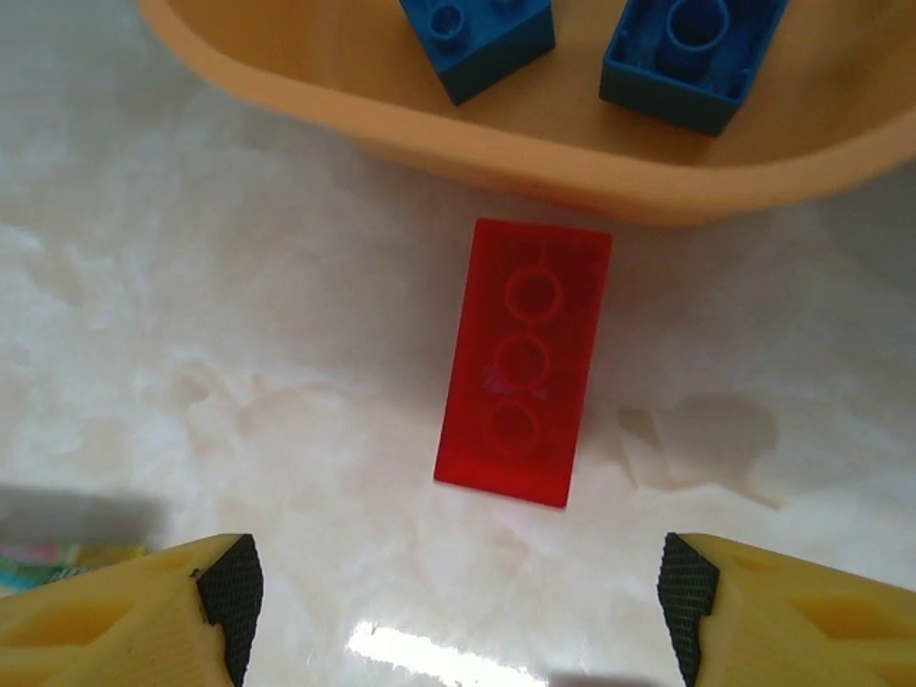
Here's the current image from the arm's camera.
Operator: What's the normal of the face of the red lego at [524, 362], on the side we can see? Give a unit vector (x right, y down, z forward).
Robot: [-0.21, -0.02, -0.98]
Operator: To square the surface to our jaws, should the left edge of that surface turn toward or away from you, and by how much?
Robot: Turn it toward me by 12°.
